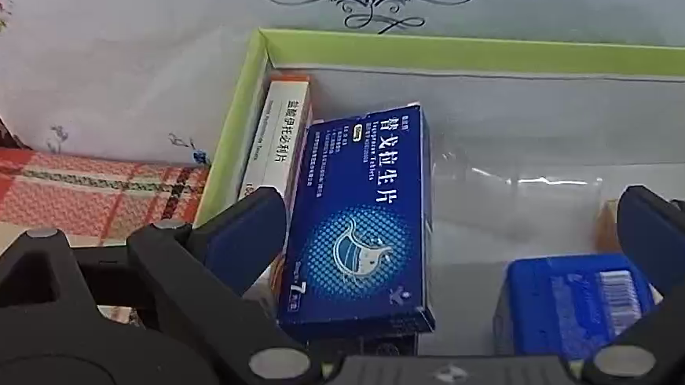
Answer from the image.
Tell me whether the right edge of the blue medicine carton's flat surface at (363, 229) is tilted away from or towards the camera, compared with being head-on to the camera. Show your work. Normal (right, down, forward): [-0.21, -0.63, -0.75]
Result: Towards the camera
